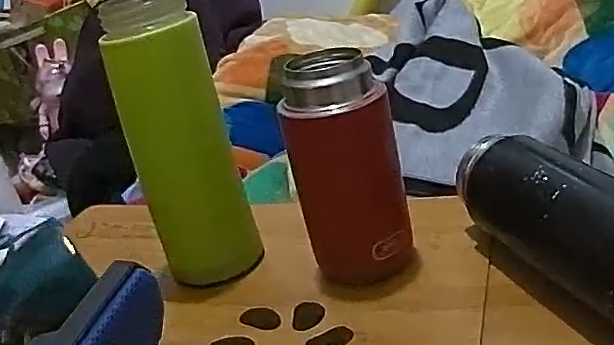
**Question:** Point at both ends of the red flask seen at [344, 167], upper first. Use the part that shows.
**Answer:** [317, 47] and [373, 285]

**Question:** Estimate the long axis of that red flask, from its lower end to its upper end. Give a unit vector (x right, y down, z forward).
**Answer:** (-0.23, -0.91, -0.36)

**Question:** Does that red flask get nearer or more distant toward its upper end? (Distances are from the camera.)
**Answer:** nearer

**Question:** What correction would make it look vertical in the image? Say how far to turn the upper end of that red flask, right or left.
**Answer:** turn it right by 13°

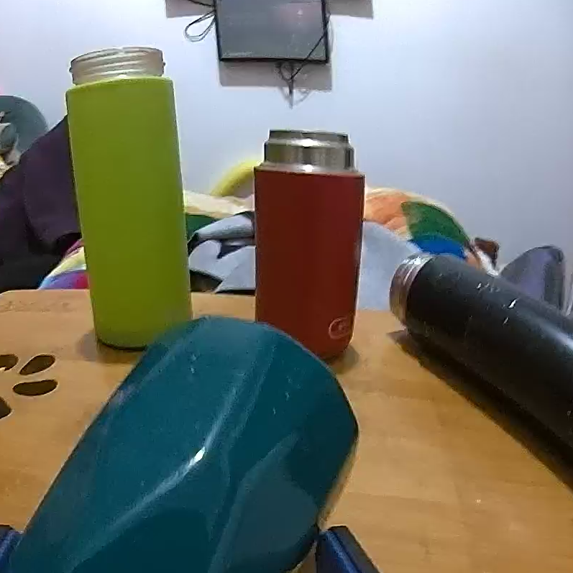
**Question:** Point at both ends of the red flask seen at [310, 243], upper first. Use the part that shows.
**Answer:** [303, 130] and [309, 358]

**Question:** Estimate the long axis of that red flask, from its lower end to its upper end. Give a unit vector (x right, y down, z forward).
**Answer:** (-0.01, -0.96, -0.28)

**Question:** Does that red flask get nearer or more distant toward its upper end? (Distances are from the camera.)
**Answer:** nearer

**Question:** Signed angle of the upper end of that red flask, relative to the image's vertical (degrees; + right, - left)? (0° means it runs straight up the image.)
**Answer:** -1

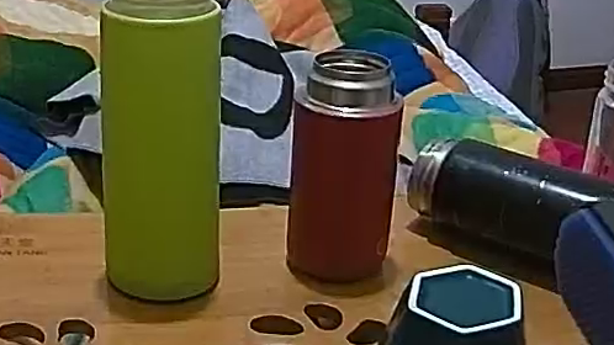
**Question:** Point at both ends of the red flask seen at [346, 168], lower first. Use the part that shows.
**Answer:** [332, 288] and [357, 48]

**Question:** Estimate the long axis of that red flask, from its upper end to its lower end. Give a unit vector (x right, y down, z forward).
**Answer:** (-0.08, 0.92, 0.39)

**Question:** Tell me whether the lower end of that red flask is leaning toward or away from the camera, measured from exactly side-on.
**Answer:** away

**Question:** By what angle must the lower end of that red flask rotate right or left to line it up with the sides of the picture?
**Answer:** turn it right by 6°

